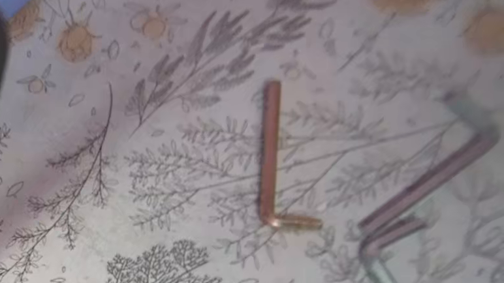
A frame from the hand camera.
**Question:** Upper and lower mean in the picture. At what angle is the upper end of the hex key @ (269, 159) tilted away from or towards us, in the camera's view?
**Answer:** 16 degrees away from us

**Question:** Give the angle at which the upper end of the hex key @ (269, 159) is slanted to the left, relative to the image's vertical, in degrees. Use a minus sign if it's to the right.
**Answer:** -2

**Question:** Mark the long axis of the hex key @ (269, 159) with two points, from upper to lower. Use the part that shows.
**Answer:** (272, 80) and (266, 233)

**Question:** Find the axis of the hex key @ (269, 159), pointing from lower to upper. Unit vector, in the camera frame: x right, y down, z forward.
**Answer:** x=-0.06, y=-0.95, z=0.31

